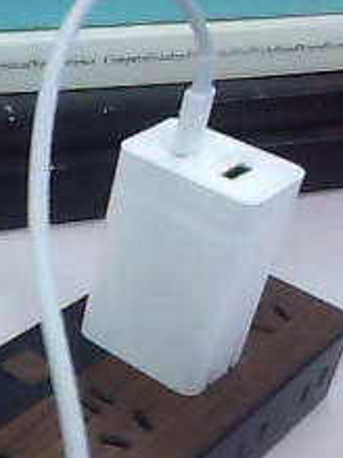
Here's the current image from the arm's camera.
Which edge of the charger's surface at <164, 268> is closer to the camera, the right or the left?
Right.
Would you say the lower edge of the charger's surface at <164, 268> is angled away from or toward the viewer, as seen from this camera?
Away.
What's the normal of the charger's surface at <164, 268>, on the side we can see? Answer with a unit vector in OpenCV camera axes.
x=-0.55, y=0.28, z=-0.79
